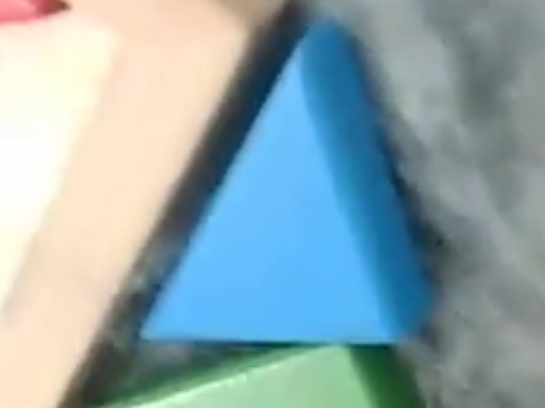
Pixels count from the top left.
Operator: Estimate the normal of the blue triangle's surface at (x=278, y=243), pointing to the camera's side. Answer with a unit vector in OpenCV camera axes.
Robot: x=-0.44, y=0.46, z=-0.77
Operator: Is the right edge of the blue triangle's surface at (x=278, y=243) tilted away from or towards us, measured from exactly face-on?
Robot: towards
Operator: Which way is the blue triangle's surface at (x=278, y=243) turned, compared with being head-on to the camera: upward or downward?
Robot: down
